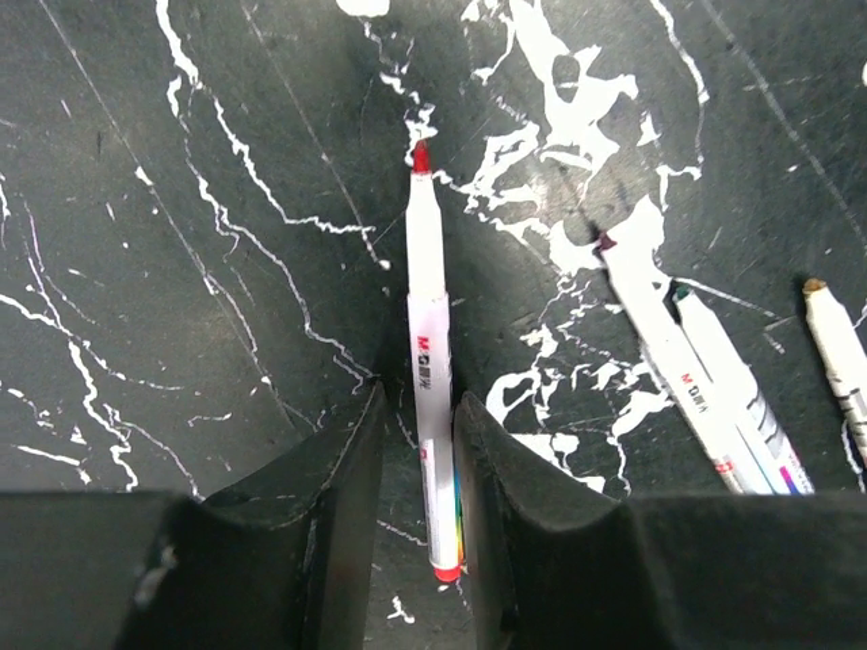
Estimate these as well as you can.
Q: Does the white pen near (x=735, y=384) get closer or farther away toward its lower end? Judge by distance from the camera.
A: Farther away
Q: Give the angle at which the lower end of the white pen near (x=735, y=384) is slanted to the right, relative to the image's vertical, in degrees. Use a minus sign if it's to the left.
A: 29
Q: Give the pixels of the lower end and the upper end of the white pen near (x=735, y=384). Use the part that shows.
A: (x=798, y=496) and (x=679, y=286)
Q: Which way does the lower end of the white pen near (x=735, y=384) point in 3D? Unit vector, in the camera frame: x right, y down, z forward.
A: [0.59, 0.75, 0.31]
